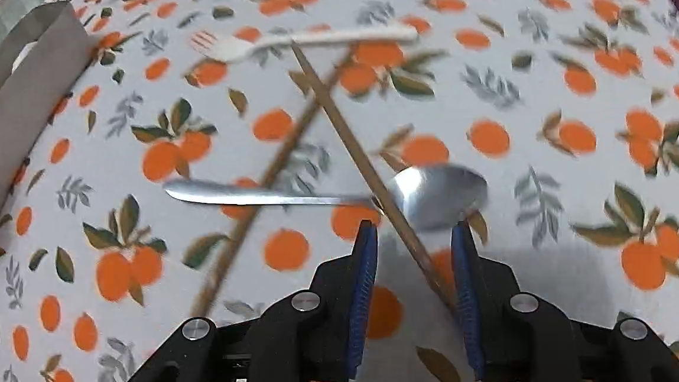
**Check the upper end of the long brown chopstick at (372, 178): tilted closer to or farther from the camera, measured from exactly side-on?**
farther

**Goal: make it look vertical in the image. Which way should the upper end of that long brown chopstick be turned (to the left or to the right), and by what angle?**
turn it right by 31 degrees

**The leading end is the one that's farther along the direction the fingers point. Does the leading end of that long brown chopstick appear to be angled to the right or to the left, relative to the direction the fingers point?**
left

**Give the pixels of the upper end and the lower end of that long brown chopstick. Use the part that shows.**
(293, 43) and (456, 310)

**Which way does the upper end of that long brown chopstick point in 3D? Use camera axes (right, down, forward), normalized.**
(-0.41, -0.77, 0.48)

